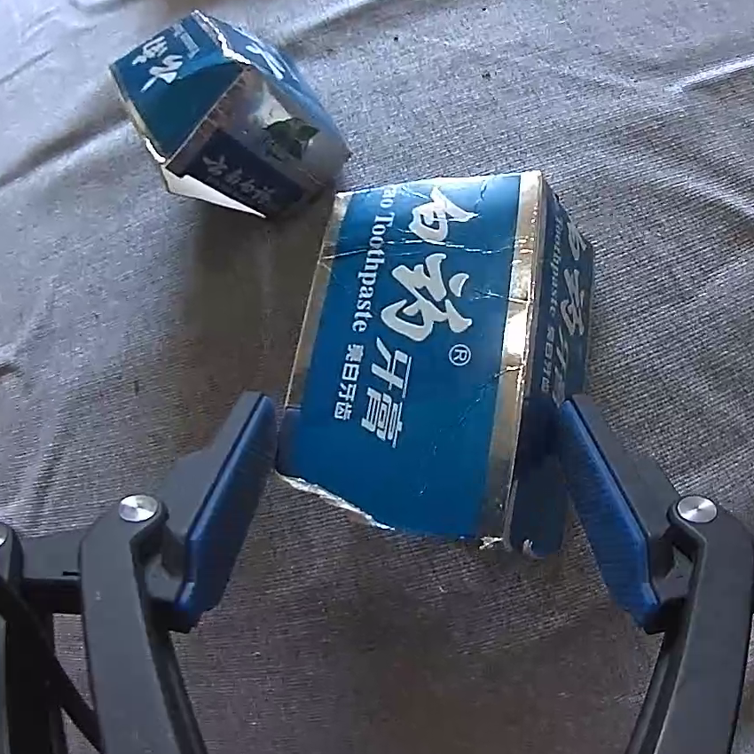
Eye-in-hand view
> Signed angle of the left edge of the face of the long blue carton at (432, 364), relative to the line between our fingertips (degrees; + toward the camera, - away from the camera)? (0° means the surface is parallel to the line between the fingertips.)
-14
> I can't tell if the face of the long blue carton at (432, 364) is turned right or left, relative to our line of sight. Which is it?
Left.
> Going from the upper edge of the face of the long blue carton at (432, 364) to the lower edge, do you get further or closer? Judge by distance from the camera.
Closer.
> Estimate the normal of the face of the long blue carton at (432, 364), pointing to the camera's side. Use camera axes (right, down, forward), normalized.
(-0.29, -0.23, -0.93)
